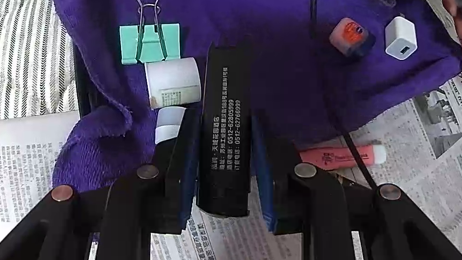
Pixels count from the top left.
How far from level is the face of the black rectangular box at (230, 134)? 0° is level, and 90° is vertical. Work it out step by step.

Normal (right, down, forward): [0.11, -0.22, -0.97]
Up: [0.19, -0.26, -0.95]
Result: 5 degrees.

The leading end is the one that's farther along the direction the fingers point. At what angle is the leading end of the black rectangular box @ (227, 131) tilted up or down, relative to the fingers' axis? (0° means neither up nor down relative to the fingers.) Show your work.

Ends: upper (230, 44); lower (223, 217)
Axis, lower to upper (right, down, forward): [0.04, -0.97, 0.23]
Fingers: [-0.03, -0.54, 0.84]
Result: 45 degrees up.

